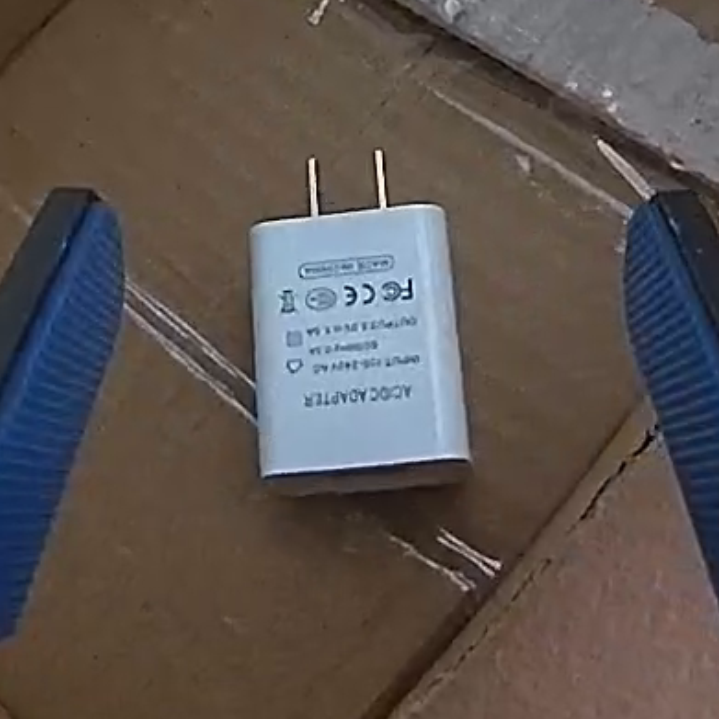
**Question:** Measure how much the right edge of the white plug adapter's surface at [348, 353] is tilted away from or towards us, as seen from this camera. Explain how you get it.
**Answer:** Normal (right, down, forward): [-0.15, -0.27, -0.95]
Result: 10 degrees towards us

